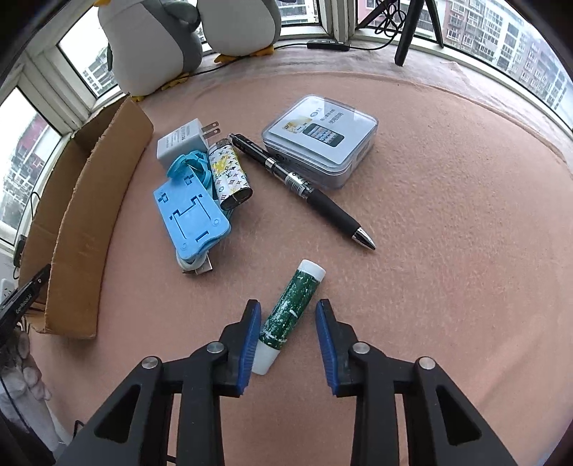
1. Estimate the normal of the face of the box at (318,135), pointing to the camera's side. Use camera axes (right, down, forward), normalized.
x=-0.16, y=-0.36, z=-0.92
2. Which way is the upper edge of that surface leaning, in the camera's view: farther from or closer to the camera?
Farther from the camera
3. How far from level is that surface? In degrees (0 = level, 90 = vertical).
2°
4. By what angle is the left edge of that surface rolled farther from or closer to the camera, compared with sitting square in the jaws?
9° farther from the camera
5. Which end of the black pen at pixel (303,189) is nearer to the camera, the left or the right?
The right end
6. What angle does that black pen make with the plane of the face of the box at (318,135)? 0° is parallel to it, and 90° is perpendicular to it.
4°
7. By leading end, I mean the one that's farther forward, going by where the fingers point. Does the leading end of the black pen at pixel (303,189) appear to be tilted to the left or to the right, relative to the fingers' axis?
To the left
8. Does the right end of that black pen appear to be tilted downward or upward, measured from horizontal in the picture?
Downward
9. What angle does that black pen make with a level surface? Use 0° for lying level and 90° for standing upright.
4°
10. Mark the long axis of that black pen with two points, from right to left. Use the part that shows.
(373,250) and (229,134)
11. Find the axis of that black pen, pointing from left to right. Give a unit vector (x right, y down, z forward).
x=0.69, y=0.65, z=-0.31
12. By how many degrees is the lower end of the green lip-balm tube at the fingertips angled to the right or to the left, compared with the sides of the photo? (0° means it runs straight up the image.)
29° to the left
